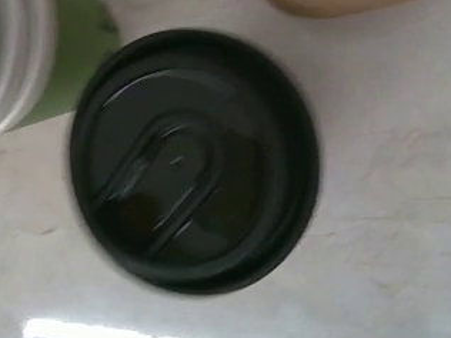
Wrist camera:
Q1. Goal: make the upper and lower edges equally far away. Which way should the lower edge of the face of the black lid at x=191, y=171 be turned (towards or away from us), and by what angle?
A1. Turn it 10 deg towards us.

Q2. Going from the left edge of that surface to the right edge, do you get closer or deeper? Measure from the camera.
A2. Closer.

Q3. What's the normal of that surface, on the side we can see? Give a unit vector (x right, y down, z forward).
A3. x=-0.25, y=0.16, z=-0.95

